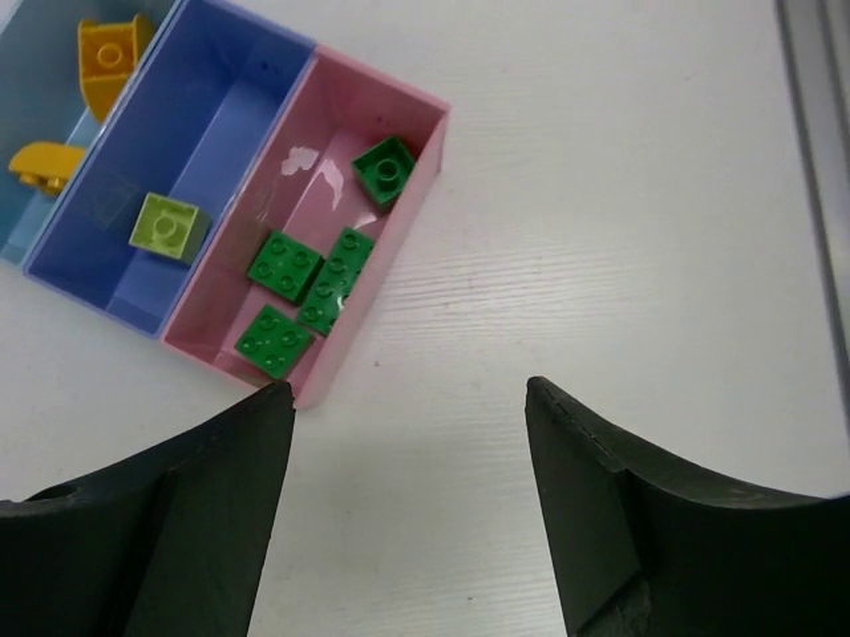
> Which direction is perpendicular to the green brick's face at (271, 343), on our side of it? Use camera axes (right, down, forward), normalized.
x=0.03, y=-0.16, z=-0.99
